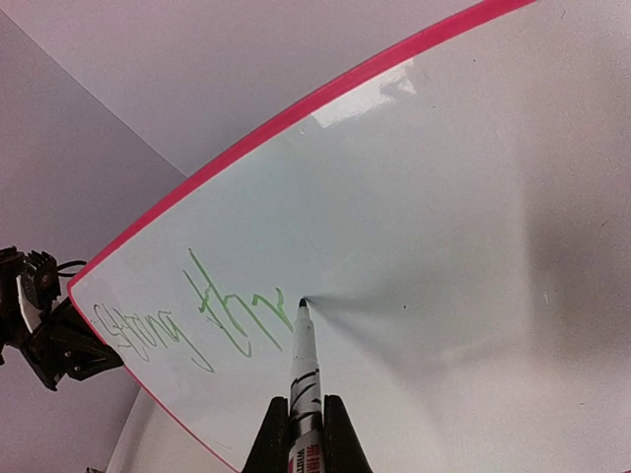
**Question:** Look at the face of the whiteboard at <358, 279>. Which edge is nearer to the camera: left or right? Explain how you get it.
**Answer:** Normal (right, down, forward): [-0.33, 0.46, -0.82]
Result: Right

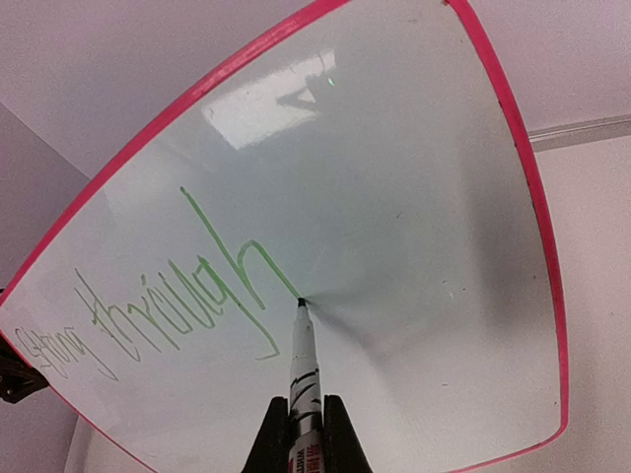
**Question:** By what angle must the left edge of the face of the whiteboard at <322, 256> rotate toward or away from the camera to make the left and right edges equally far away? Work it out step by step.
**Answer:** Normal (right, down, forward): [-0.14, 0.47, -0.87]
Result: Turn it toward the camera by 8 degrees

